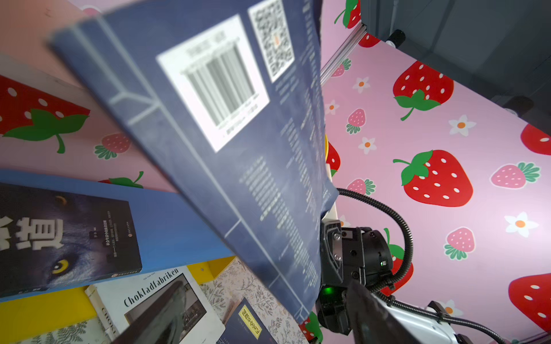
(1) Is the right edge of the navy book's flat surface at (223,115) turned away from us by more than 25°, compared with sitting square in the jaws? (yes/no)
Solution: yes
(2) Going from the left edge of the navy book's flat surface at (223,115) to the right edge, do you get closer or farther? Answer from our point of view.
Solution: farther
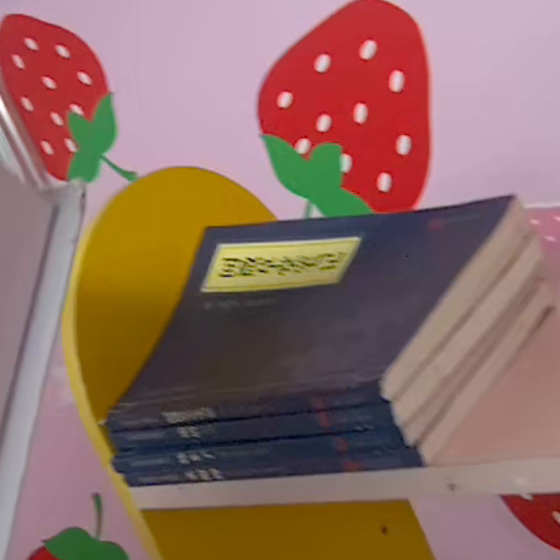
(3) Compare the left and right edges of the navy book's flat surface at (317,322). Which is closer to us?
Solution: right
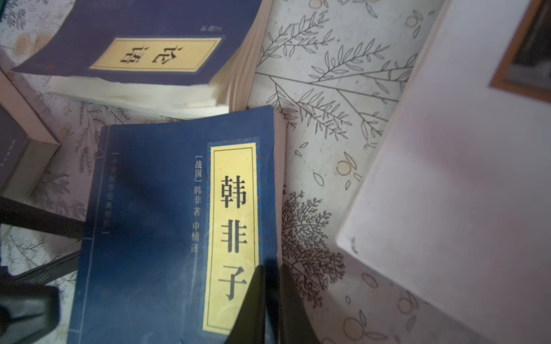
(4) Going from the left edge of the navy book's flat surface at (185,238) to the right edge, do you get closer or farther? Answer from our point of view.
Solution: closer
